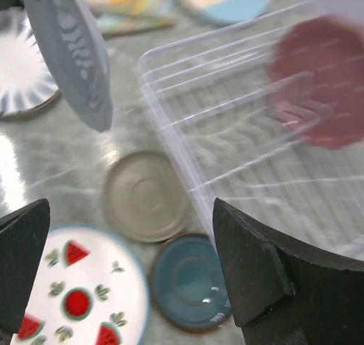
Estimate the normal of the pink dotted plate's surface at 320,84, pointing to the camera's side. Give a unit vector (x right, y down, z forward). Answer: (-0.82, 0.38, -0.43)
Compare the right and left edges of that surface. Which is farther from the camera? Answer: Left
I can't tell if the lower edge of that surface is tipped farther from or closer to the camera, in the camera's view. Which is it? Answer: Farther
